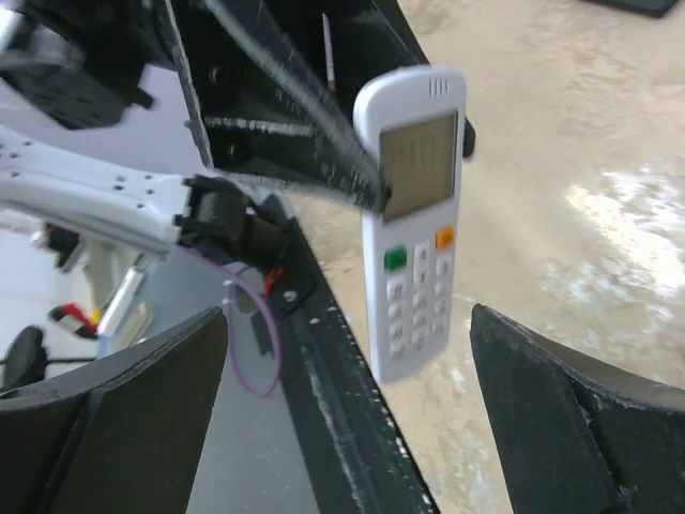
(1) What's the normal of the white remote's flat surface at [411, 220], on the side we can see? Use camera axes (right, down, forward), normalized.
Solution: (0.47, 0.44, -0.77)
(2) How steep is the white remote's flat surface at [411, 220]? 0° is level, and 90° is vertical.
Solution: 86 degrees
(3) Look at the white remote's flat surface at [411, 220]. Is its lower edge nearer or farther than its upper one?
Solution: farther
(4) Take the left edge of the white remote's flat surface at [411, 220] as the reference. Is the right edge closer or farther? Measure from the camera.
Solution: farther
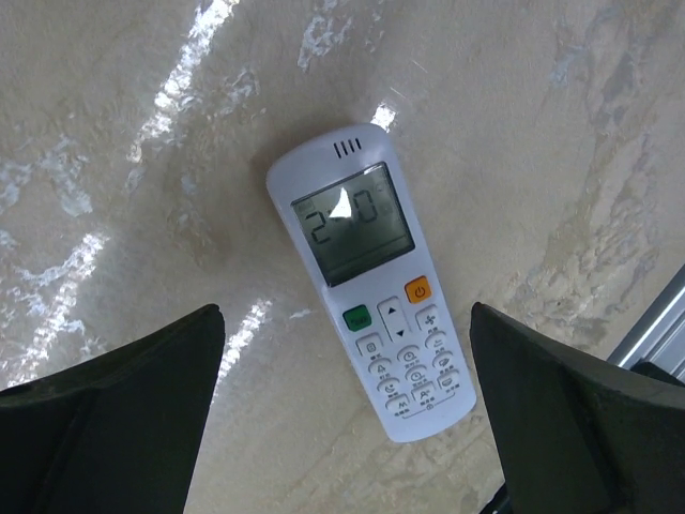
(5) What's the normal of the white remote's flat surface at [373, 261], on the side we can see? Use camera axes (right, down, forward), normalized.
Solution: (0.20, 0.32, -0.93)
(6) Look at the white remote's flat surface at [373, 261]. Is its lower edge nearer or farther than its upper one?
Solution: farther
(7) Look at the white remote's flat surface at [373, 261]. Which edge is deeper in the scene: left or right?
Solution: right
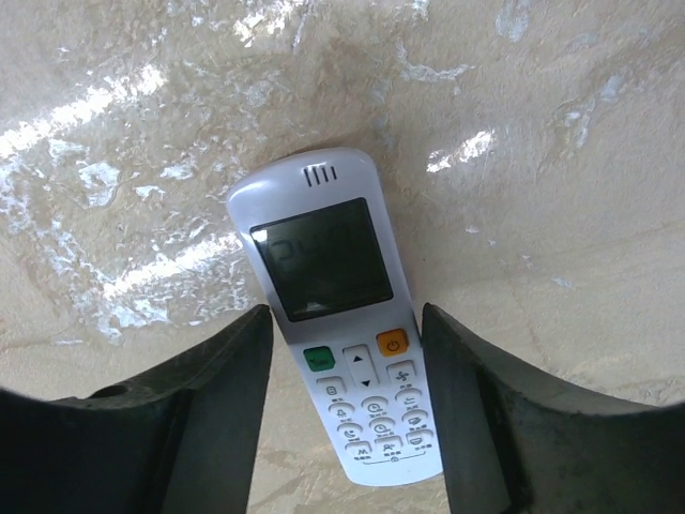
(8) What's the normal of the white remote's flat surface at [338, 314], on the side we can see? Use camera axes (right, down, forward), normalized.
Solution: (-0.03, 0.45, -0.89)
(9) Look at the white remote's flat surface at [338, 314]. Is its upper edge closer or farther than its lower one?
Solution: closer
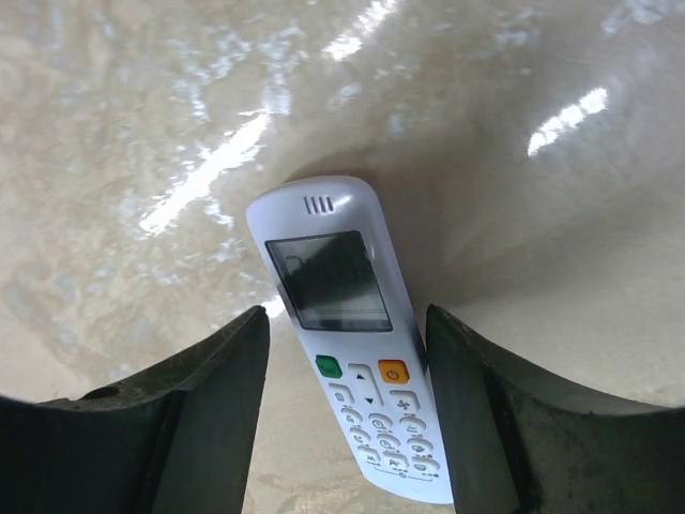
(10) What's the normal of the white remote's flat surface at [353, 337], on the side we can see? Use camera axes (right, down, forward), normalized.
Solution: (-0.35, 0.48, -0.80)
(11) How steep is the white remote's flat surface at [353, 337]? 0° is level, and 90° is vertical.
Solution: 9 degrees
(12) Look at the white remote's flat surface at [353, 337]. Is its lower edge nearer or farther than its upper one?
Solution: farther
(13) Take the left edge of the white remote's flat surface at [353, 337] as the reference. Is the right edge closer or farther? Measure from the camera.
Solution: closer
